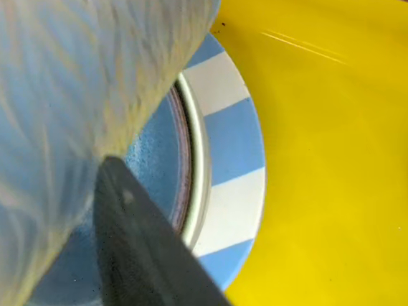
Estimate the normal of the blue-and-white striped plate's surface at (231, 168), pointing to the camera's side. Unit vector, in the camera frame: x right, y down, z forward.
[-0.11, -0.09, -0.99]
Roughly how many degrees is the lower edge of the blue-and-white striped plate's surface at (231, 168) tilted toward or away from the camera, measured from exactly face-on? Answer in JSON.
{"direction": "toward", "degrees": 4}
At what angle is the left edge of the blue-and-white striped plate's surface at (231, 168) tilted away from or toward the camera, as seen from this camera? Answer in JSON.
{"direction": "away", "degrees": 4}
